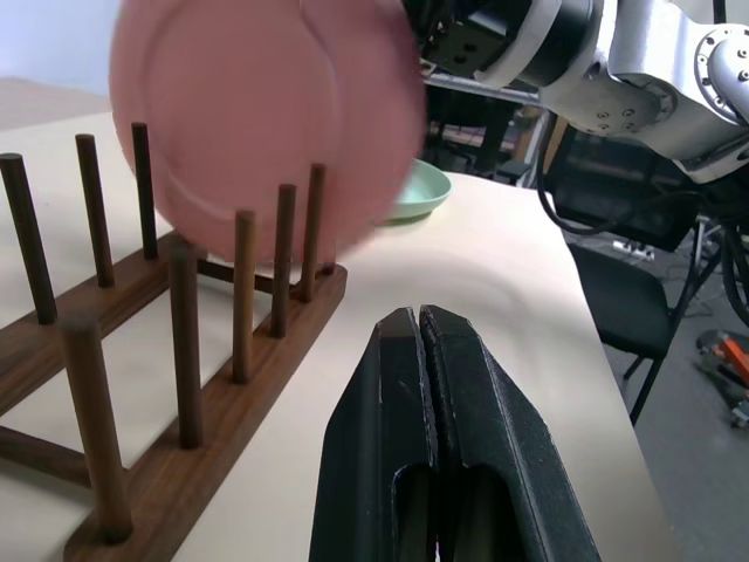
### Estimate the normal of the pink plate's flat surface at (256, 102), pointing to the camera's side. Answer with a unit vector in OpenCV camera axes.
[-0.28, 0.45, -0.85]

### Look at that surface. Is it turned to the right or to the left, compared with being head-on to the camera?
Left

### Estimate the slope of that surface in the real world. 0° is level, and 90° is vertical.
88°

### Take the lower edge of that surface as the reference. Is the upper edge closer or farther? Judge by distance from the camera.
Closer

